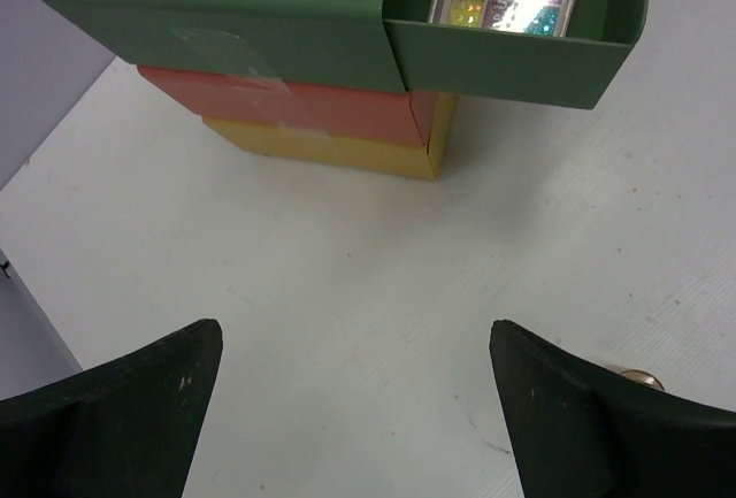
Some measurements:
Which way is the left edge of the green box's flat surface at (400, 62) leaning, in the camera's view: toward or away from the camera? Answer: away
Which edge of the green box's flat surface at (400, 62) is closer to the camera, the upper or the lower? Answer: upper
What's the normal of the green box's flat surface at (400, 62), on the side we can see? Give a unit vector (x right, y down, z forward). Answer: x=-0.22, y=0.96, z=-0.14
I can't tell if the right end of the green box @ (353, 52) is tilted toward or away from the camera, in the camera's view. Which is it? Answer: toward
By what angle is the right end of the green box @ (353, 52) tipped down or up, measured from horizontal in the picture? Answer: down by 4°
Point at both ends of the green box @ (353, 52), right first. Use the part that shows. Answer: (628, 75) and (53, 30)
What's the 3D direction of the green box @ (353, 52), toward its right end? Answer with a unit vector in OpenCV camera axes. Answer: x=0.95, y=0.18, z=-0.26
